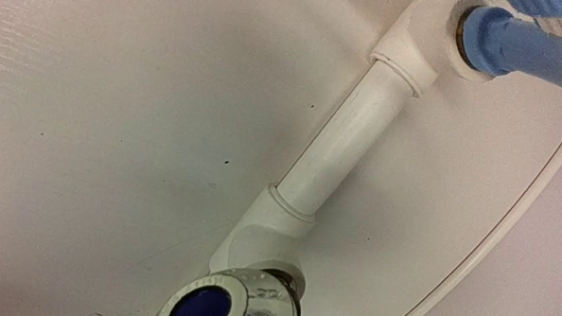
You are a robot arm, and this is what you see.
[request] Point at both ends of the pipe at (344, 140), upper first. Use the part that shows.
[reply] (398, 74) and (289, 206)
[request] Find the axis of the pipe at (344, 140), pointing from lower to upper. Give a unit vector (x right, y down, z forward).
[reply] [0.60, -0.78, -0.19]
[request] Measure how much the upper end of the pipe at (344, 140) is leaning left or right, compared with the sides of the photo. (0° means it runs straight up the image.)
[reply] 39° right
